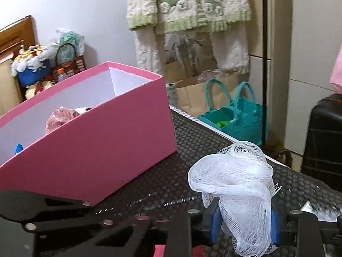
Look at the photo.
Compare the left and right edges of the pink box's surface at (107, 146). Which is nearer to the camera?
The left edge.
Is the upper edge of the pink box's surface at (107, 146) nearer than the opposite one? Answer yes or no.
Yes.
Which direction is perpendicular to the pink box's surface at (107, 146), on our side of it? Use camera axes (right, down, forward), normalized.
(0.59, 0.33, -0.74)
